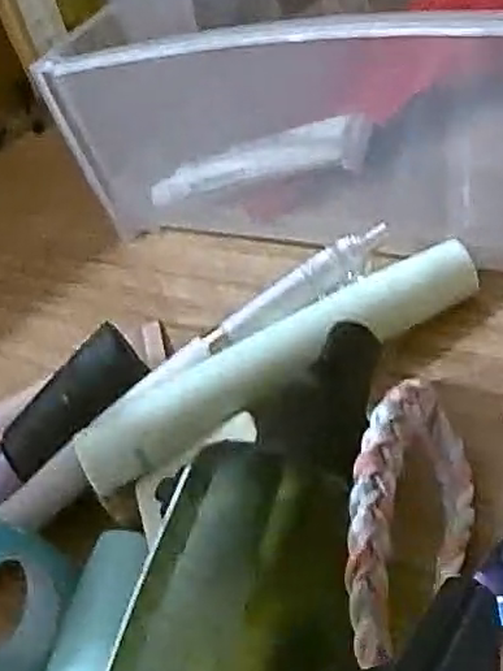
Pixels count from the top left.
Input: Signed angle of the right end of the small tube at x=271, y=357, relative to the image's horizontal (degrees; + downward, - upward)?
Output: -29
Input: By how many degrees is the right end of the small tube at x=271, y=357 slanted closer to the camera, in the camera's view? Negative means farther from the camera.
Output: -7
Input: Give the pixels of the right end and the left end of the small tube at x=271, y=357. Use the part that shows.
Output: x=470, y=255 and x=82, y=471
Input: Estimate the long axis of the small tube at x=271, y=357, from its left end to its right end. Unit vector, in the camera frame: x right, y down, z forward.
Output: (0.89, -0.45, 0.11)
